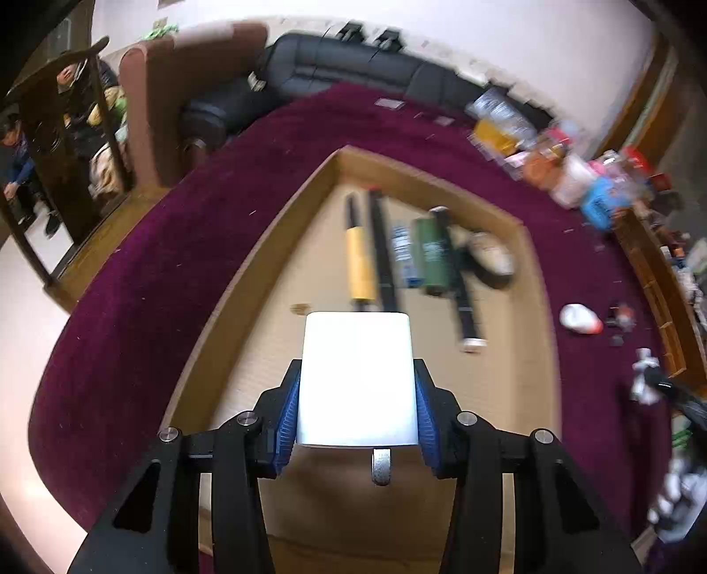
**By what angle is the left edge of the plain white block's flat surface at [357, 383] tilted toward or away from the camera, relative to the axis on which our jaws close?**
Toward by 1°.

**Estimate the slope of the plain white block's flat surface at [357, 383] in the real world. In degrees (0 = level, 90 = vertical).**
12°.

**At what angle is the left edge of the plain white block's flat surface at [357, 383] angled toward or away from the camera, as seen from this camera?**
Toward by 2°.

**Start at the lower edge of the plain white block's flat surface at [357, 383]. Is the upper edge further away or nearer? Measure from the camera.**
Further away.

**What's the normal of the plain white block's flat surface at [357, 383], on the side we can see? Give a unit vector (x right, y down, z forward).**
x=0.02, y=-0.58, z=-0.81

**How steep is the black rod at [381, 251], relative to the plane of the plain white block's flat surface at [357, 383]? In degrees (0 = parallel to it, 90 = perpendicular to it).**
3°.

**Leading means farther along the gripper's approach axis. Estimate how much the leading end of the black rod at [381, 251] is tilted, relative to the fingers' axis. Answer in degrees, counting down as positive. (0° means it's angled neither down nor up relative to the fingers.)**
-44

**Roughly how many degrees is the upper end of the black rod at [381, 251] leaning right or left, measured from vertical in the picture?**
Left by 7°.

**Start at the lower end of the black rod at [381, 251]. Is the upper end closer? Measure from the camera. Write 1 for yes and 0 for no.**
0

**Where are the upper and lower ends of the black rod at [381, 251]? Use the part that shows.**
[373, 188] and [389, 313]

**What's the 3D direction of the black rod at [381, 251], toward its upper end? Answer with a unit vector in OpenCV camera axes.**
x=-0.04, y=-0.84, z=0.54

